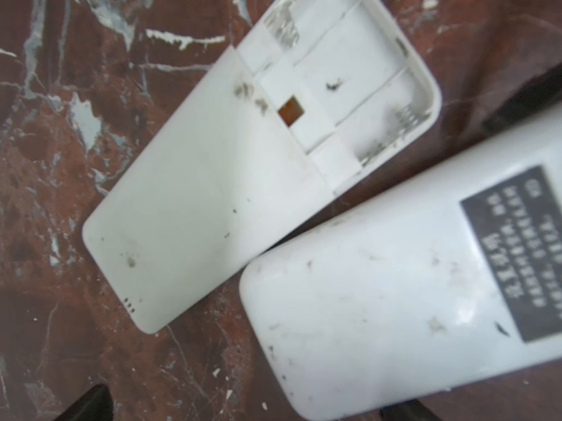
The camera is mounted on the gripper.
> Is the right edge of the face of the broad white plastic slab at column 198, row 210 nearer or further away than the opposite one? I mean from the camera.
nearer
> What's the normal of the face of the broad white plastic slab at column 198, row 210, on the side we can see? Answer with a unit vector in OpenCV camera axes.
(-0.20, 0.14, -0.97)
